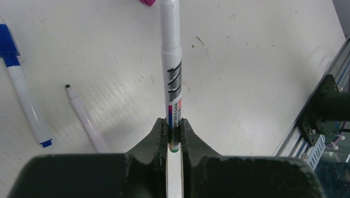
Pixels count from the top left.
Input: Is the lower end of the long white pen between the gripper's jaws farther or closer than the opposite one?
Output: farther
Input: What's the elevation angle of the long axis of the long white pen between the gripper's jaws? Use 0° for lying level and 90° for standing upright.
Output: 39°
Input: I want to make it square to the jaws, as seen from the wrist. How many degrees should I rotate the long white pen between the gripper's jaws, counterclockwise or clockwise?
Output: 0°
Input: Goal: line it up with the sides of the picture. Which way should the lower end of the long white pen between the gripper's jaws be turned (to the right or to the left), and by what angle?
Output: turn it 2° left
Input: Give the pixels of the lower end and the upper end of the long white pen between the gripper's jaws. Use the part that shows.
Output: (x=174, y=152) and (x=170, y=0)
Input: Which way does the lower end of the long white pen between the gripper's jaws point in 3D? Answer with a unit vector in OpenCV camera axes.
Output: (0.02, 0.75, 0.66)
